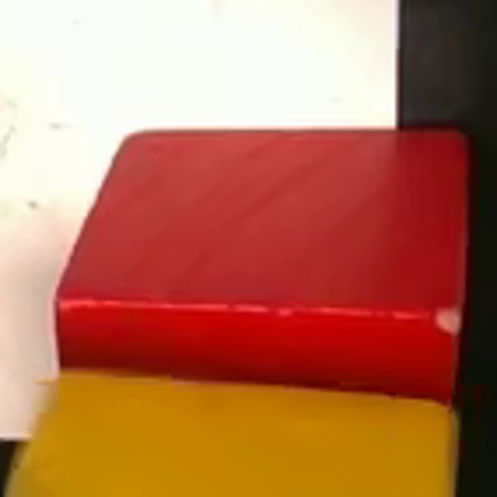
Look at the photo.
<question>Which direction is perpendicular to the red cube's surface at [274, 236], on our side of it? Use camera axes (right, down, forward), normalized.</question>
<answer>(-0.04, -0.86, -0.50)</answer>
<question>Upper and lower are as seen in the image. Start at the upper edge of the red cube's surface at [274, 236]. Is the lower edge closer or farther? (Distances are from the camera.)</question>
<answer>closer</answer>
